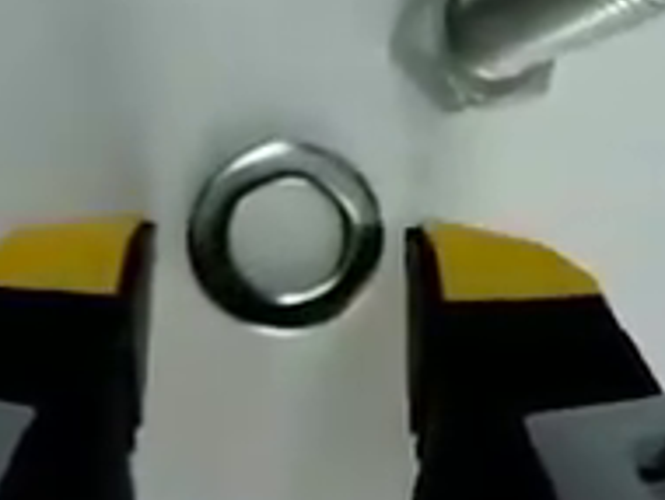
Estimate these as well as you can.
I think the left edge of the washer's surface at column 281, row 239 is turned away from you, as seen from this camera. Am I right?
No
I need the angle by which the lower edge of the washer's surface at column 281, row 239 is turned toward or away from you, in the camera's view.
Away by 6°
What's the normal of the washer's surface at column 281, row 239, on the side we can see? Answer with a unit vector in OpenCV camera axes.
[0.22, 0.11, -0.97]
